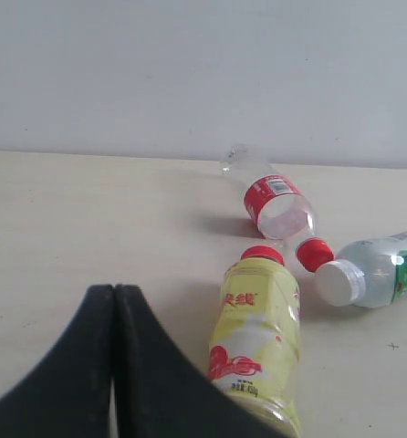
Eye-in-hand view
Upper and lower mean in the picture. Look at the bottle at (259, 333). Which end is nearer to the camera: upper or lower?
the lower end
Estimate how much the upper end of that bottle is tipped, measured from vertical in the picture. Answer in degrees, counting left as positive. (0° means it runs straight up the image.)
-2
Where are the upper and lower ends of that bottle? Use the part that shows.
(262, 245) and (255, 431)
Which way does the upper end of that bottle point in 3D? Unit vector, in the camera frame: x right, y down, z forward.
[0.13, -0.49, 0.86]
